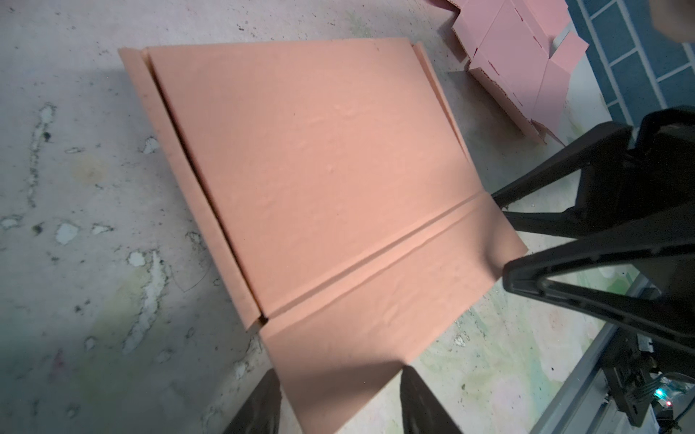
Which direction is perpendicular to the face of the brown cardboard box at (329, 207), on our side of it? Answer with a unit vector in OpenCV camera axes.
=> x=0.42, y=-0.34, z=-0.85
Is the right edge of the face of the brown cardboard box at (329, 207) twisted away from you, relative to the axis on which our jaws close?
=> Yes
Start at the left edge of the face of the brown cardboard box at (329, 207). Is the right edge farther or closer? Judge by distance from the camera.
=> Farther
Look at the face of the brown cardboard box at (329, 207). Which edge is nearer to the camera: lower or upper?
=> Lower
